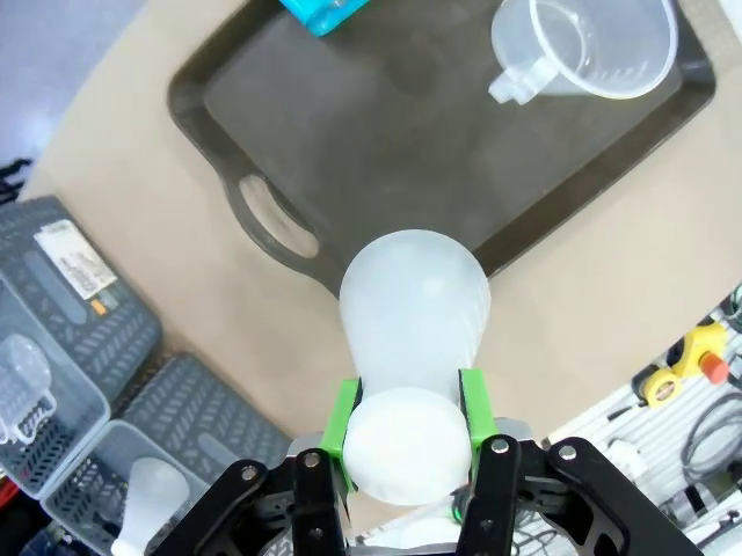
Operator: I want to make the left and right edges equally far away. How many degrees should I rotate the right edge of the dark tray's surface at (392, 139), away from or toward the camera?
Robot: 0 degrees.
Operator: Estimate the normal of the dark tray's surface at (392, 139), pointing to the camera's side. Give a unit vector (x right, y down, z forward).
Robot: (-0.04, 0.37, -0.93)
